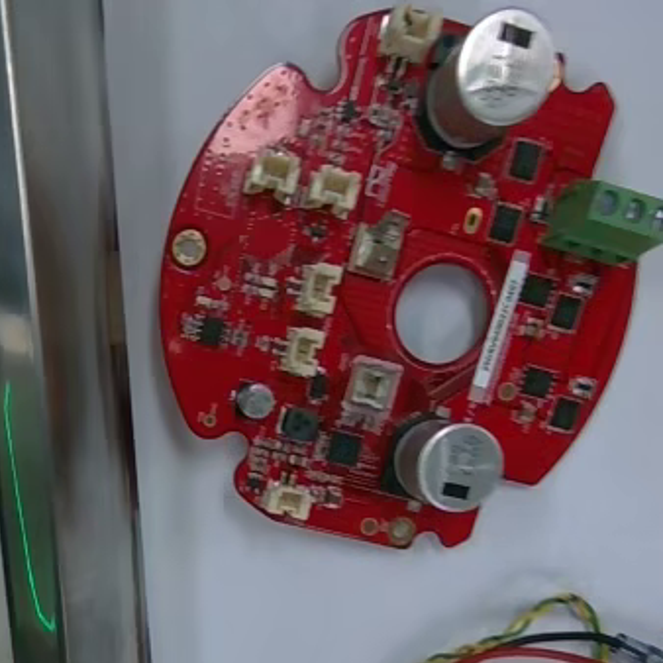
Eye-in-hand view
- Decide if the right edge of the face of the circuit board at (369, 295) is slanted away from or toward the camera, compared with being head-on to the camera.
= Away from the camera.
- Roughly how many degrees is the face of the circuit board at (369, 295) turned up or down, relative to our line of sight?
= Up by 5 degrees.
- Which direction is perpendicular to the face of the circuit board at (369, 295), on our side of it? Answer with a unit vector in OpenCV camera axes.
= (0.23, -0.04, -0.97)
